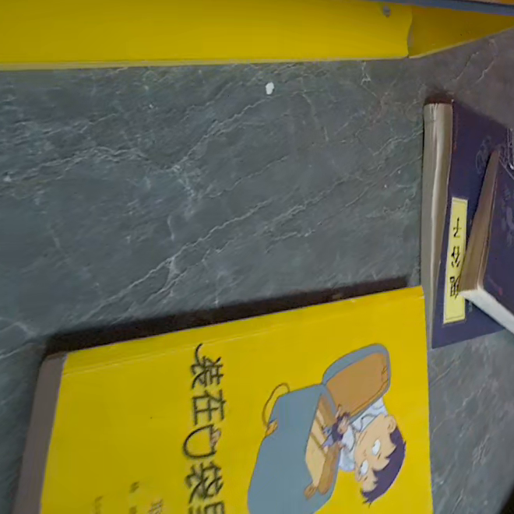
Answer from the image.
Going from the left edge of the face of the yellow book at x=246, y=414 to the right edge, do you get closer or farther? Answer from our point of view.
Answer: farther
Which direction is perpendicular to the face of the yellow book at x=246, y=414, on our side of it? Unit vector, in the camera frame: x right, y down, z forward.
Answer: [0.59, -0.09, -0.80]
